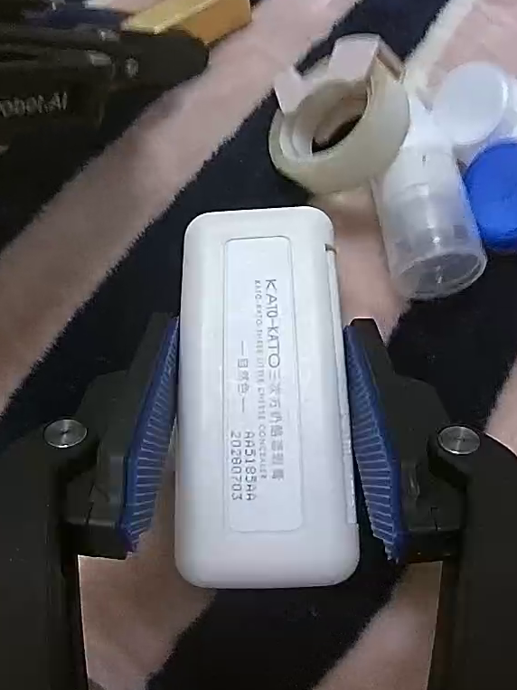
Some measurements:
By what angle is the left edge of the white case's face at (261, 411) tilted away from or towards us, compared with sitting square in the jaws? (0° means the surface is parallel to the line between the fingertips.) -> Away by 7°.
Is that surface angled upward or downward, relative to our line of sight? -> Up.
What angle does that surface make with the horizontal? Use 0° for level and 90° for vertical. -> 2°.
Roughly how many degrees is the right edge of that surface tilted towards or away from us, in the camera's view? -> Towards by 6°.
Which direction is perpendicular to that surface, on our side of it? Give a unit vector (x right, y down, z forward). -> [-0.12, -0.32, -0.94]
